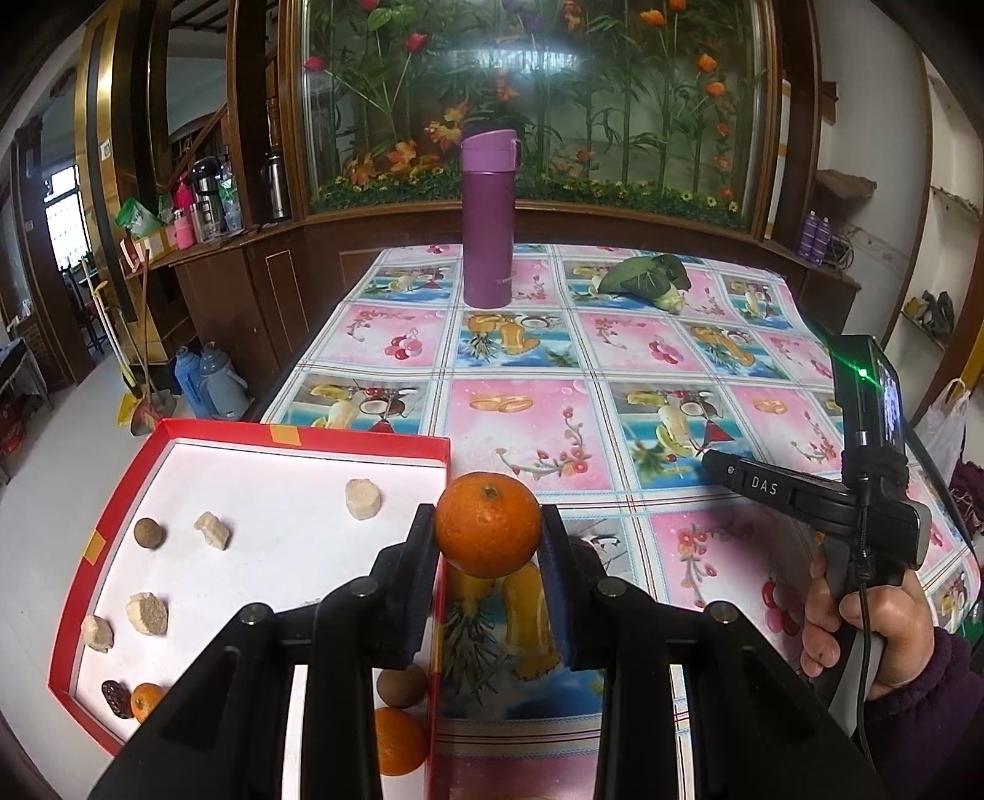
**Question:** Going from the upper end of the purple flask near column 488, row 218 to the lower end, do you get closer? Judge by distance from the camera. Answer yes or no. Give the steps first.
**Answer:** Ends: lower column 485, row 308; upper column 491, row 129
Axis, upper to lower (right, down, forward): x=-0.04, y=0.77, z=0.64
Result: No

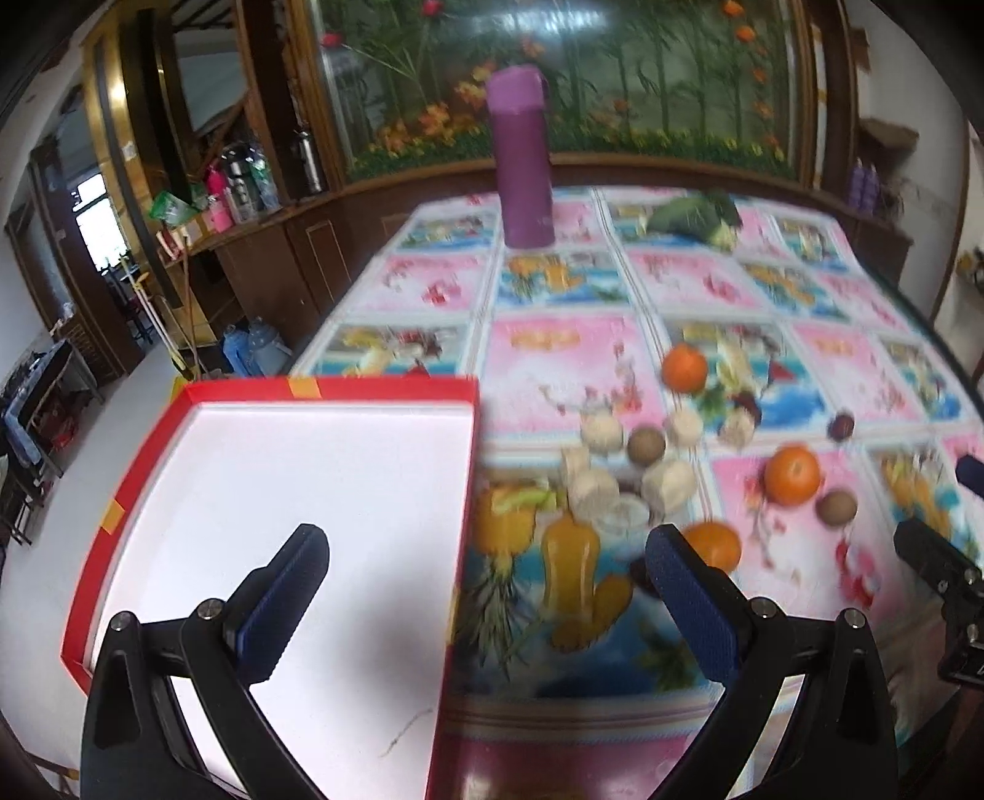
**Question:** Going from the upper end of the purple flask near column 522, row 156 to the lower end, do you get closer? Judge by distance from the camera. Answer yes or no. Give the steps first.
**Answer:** Ends: lower column 531, row 248; upper column 511, row 66
Axis, upper to lower (right, down, forward): x=0.12, y=0.68, z=0.72
Result: No

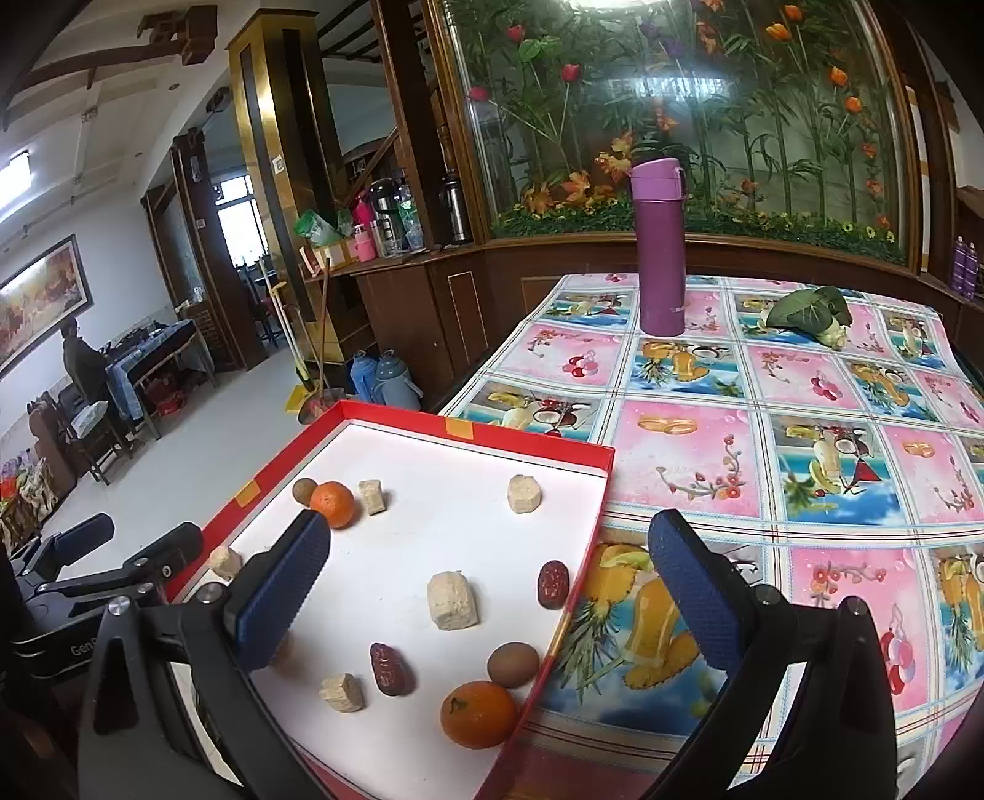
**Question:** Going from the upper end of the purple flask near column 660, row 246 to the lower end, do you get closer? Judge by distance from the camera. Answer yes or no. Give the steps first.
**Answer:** Ends: lower column 660, row 336; upper column 653, row 157
Axis, upper to lower (right, down, forward): x=0.17, y=0.83, z=0.54
Result: No

